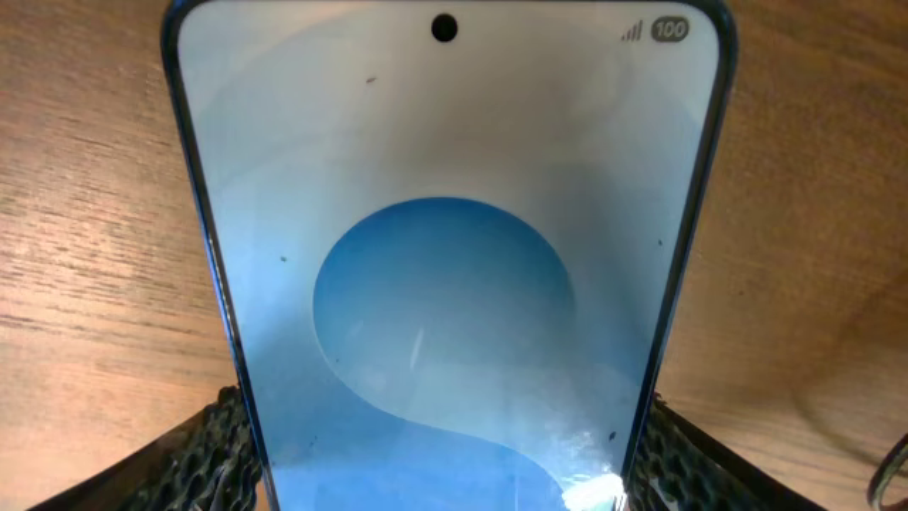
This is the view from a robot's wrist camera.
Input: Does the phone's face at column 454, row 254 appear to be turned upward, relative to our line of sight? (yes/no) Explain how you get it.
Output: Normal (right, down, forward): (-0.02, 0.41, -0.91)
Result: No.
